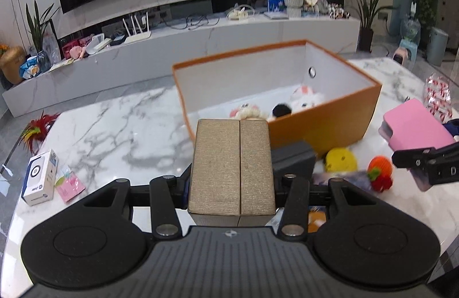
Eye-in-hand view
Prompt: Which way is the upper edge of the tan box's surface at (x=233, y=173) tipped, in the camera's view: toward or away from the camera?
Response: away

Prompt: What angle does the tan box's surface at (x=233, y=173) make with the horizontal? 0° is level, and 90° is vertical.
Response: 13°

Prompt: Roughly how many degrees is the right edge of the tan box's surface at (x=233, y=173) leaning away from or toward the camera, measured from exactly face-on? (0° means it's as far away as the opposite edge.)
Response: 0°

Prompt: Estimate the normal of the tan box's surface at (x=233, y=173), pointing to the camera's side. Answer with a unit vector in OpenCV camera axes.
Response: (-0.01, -0.50, -0.86)

